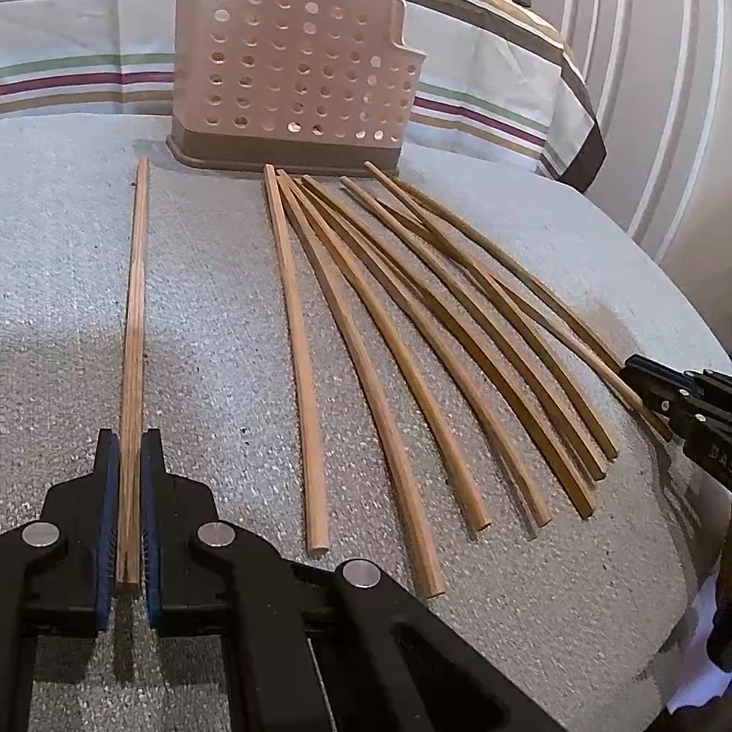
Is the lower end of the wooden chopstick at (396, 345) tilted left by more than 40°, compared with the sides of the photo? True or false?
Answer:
false
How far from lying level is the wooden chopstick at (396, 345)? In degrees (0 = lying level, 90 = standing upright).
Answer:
0°
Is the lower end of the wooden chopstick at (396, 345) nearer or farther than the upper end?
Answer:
nearer
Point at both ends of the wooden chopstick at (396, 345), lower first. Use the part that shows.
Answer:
(483, 529) and (282, 173)
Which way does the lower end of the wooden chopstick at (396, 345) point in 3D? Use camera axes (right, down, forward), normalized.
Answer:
(0.38, 0.73, -0.57)
